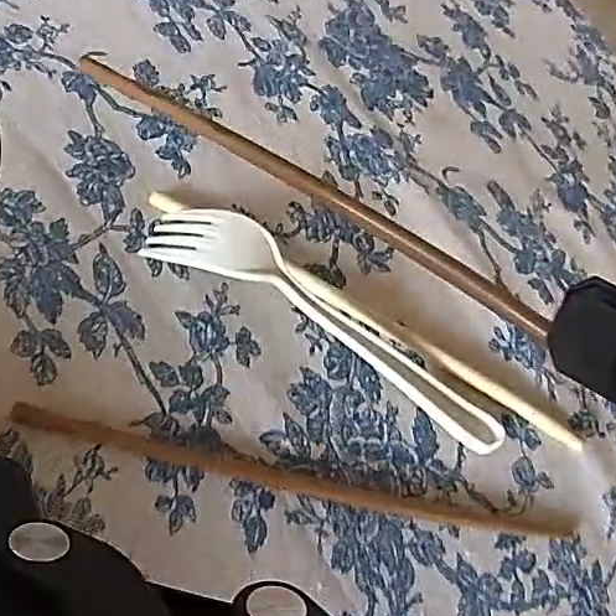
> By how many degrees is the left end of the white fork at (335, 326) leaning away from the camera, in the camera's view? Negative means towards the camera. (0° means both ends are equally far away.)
-18
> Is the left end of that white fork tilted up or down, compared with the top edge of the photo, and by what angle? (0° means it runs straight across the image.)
35° up
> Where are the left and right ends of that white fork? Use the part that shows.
(162, 211) and (500, 444)
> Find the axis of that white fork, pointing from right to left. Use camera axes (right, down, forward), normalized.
[-0.81, -0.53, -0.25]
